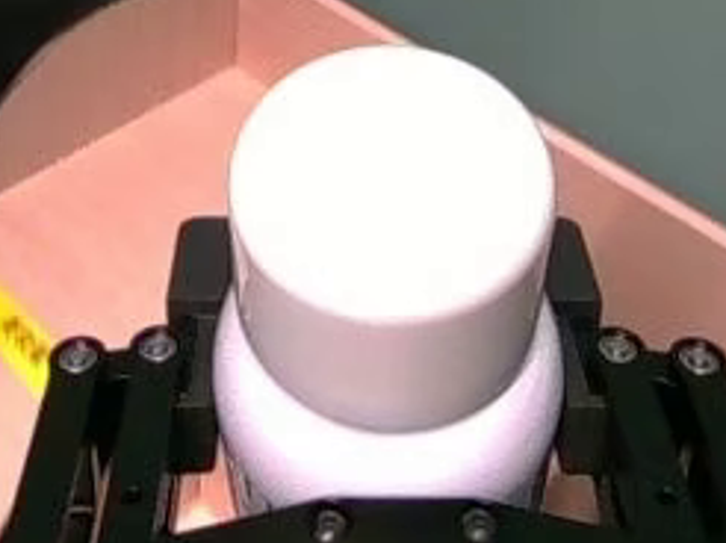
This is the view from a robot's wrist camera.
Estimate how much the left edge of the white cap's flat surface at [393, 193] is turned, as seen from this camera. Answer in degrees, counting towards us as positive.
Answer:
-1
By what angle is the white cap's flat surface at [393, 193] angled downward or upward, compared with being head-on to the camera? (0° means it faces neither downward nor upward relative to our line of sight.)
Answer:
upward by 38°
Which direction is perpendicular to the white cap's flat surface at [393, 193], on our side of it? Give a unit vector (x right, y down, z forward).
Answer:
(-0.03, -0.57, -0.82)
